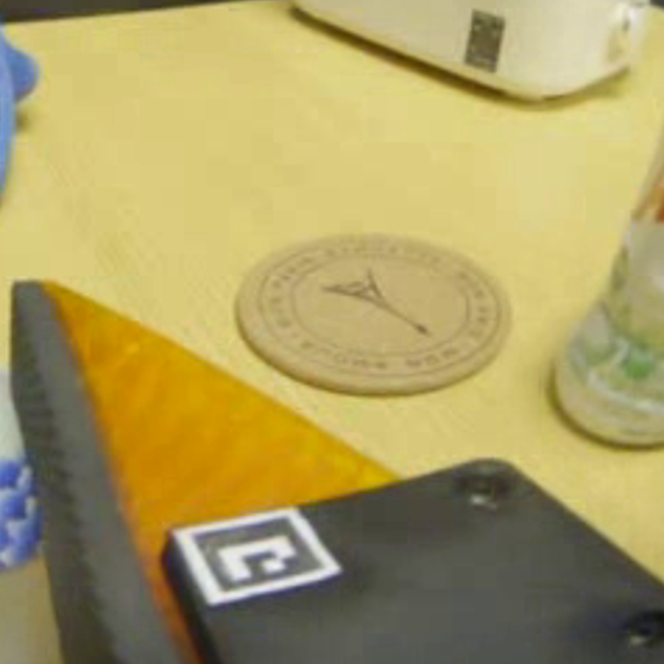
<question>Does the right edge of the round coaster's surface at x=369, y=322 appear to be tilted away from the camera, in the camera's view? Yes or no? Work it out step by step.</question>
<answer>Normal (right, down, forward): [0.17, -0.75, -0.64]
Result: Yes.</answer>
